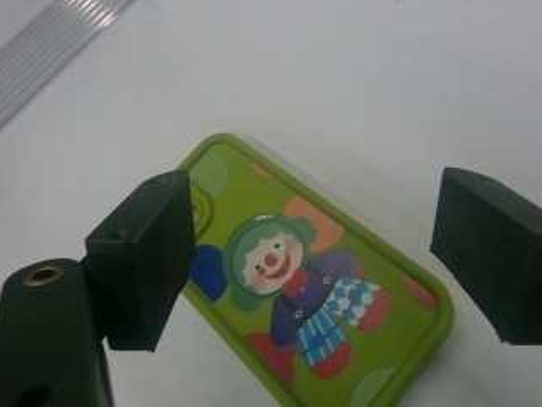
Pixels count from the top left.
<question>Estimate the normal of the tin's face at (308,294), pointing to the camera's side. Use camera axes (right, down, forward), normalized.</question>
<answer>x=-0.33, y=-0.40, z=-0.86</answer>
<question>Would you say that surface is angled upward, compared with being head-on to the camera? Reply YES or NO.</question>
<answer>YES</answer>
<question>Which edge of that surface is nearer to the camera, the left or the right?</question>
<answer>The right edge.</answer>
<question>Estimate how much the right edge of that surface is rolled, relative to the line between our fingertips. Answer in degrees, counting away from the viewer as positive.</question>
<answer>-17</answer>
